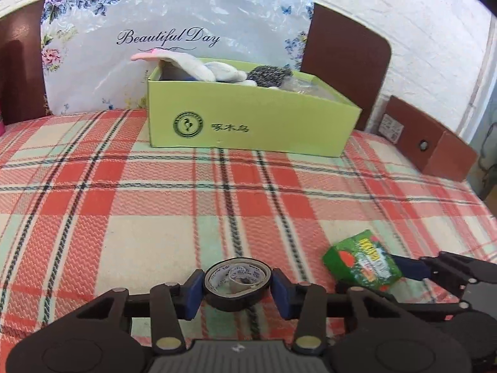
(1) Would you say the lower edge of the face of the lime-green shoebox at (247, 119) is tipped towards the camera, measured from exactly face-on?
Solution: No
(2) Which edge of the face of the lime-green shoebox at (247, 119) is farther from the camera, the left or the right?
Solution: Right
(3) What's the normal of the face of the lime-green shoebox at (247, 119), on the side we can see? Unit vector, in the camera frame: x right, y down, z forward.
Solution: [0.20, 0.67, -0.72]
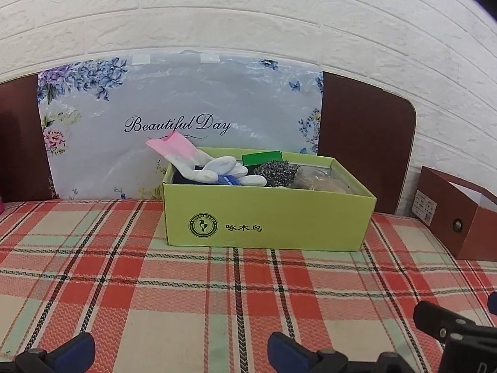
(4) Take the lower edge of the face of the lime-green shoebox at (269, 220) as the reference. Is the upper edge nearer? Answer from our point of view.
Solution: Yes
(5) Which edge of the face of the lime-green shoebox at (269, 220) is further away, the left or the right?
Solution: Right
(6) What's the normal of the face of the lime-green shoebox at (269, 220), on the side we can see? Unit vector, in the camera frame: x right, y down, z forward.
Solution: [0.13, 0.41, -0.90]
